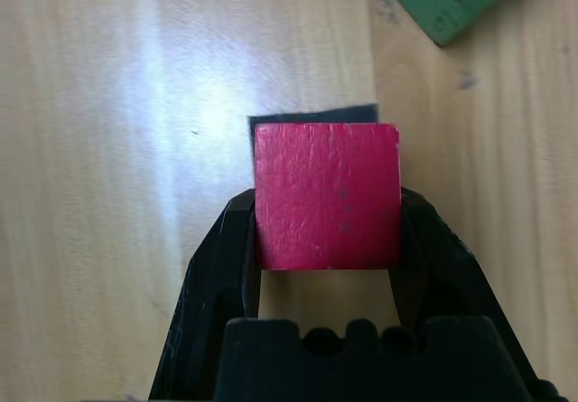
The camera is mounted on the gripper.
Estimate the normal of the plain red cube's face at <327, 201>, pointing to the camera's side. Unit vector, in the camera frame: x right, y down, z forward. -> [0.01, 0.03, -1.00]
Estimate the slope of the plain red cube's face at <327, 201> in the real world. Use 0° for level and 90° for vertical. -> 1°.
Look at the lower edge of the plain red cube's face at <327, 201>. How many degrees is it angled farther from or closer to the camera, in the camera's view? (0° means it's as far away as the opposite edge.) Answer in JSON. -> {"direction": "farther", "degrees": 2}
